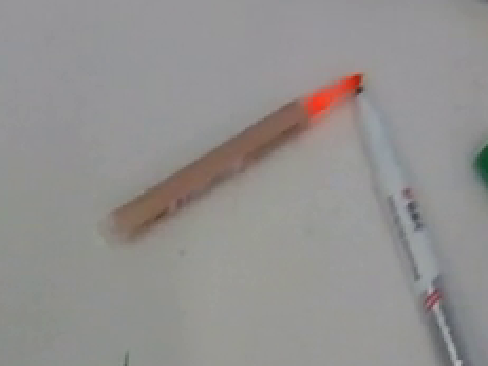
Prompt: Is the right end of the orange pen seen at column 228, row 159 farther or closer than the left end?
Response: Farther.

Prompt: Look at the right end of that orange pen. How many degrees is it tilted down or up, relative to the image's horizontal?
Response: 32 degrees up.

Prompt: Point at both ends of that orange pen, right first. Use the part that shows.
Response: column 360, row 76 and column 108, row 234

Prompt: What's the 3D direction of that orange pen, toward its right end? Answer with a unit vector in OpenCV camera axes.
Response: (0.79, -0.48, 0.38)

